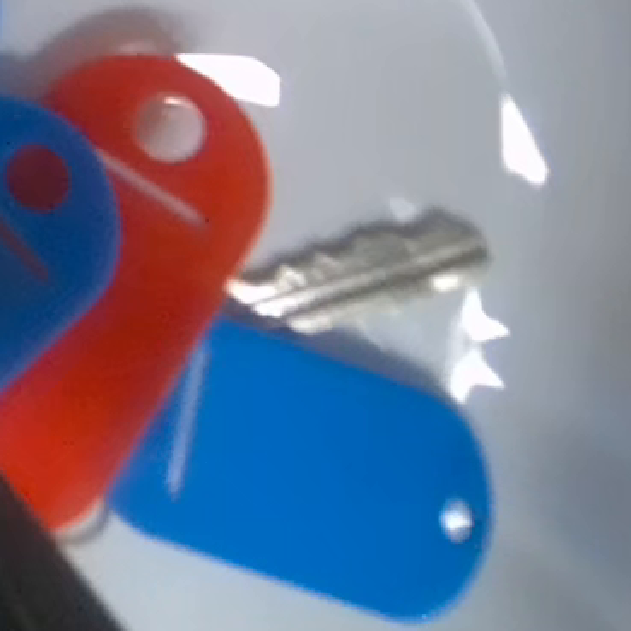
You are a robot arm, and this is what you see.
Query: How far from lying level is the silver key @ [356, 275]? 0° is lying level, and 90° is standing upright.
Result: 2 deg.
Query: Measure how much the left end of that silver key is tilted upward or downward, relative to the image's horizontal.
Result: 17 deg downward.
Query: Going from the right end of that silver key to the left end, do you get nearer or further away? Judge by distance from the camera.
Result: Nearer.
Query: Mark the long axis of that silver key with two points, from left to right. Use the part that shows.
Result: [238, 310] and [483, 237]
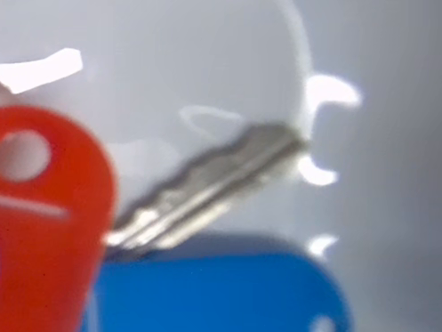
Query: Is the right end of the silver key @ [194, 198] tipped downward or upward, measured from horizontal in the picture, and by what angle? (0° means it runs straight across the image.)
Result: 34 deg upward.
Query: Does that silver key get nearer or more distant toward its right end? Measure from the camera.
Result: More distant.
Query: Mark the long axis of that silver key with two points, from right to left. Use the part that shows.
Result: [295, 130] and [107, 257]
